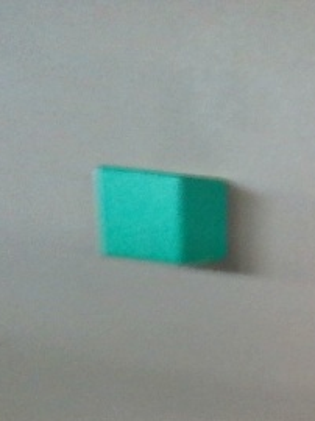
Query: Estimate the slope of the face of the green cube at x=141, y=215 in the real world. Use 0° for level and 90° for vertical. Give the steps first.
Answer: Normal (right, down, forward): x=-0.53, y=0.06, z=-0.85
Up: x=-0.54, y=0.01, z=-0.84
Result: 3 degrees.
